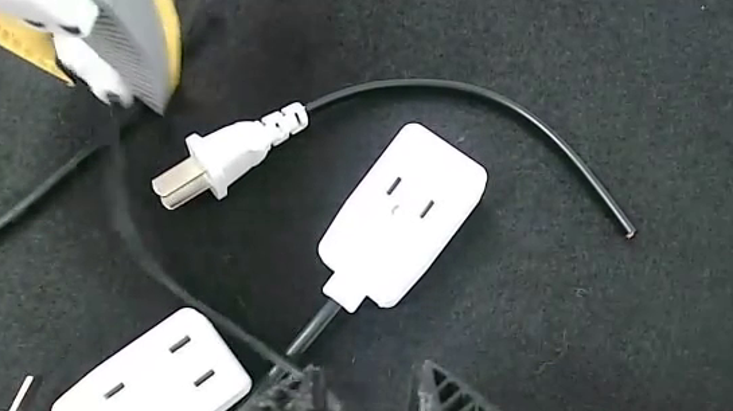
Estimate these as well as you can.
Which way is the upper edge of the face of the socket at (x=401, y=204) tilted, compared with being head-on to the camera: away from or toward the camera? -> Away from the camera
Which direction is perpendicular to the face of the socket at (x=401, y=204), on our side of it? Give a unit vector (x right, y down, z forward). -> (-0.09, -0.29, -0.95)
